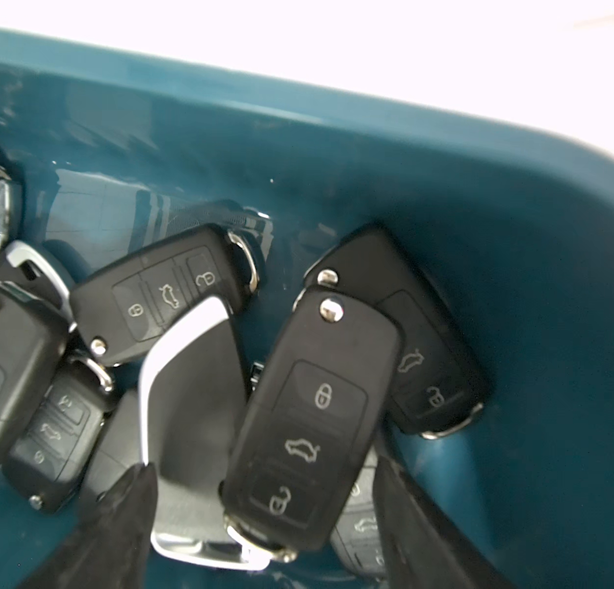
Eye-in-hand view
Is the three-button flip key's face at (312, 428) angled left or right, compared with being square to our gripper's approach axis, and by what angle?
1 degree left
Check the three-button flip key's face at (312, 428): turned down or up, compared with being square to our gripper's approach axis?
up
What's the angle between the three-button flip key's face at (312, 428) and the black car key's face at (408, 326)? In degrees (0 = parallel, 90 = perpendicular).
17 degrees
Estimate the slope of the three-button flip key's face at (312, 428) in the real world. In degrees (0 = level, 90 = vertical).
15 degrees
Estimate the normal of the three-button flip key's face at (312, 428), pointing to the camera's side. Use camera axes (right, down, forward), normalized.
[0.11, -0.12, -0.99]
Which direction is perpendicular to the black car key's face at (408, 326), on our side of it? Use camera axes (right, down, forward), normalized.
[0.00, 0.16, -0.99]
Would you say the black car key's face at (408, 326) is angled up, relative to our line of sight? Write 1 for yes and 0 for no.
0
